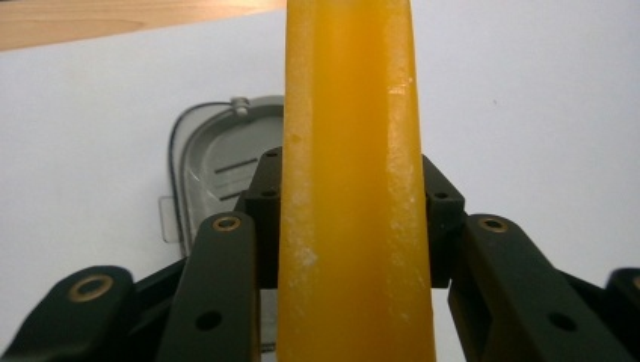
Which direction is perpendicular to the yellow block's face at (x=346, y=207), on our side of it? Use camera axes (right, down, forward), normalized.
[-0.03, -0.20, -0.98]
